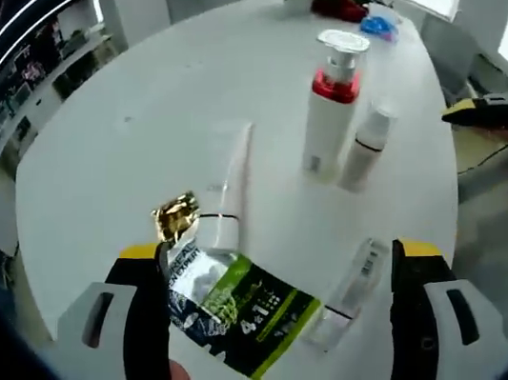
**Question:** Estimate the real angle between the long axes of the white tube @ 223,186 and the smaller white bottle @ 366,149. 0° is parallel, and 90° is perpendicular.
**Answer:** 82 degrees.

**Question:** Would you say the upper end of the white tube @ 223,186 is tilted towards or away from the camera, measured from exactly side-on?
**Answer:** Away.

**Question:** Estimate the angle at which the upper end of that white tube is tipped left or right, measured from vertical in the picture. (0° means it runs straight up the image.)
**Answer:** Right by 6 degrees.

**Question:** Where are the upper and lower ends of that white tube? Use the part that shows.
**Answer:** 232,119 and 217,253

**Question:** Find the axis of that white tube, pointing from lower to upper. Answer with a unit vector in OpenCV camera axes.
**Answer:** (-0.02, -0.77, 0.63)

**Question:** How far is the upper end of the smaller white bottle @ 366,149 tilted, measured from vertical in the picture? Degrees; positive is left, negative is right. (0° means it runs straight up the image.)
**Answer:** -23

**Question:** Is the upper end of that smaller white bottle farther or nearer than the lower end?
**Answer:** Nearer.

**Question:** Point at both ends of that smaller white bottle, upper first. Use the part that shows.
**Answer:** 382,107 and 348,190

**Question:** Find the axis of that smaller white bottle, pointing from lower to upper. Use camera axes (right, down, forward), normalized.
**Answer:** (-0.13, -0.51, -0.85)

